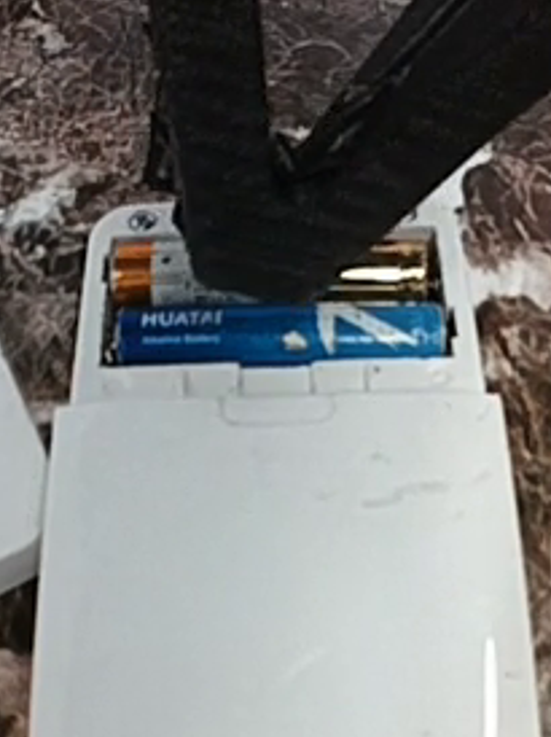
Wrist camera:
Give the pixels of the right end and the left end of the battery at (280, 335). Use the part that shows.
(445, 333) and (116, 340)
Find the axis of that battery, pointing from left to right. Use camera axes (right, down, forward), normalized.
x=1.00, y=-0.02, z=-0.04
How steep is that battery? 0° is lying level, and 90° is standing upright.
0 degrees
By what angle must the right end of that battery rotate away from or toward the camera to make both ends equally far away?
Turn it away from the camera by 2 degrees
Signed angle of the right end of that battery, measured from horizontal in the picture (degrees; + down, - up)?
-1
